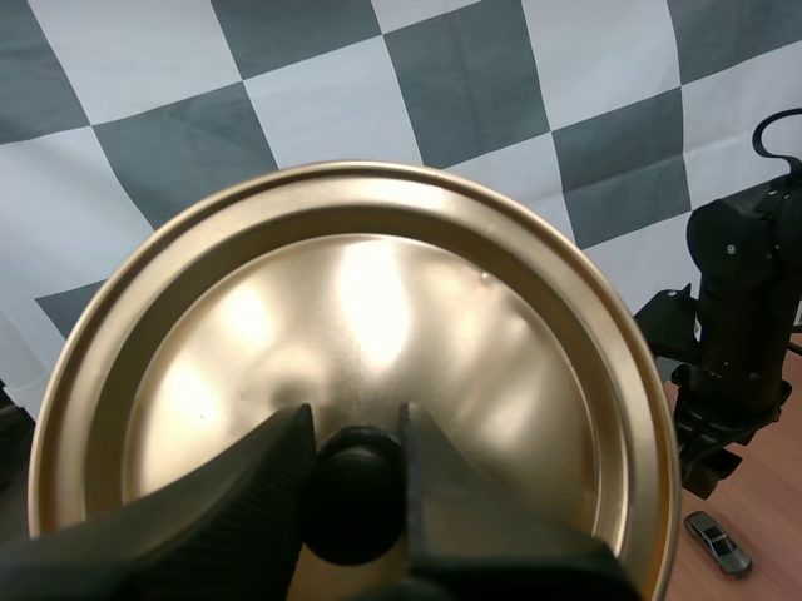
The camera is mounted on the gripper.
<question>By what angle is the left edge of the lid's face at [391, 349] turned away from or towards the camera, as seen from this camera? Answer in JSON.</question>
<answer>{"direction": "away", "degrees": 1}</answer>
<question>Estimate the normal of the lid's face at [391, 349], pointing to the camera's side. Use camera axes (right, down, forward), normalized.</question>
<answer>(-0.01, -0.13, -0.99)</answer>
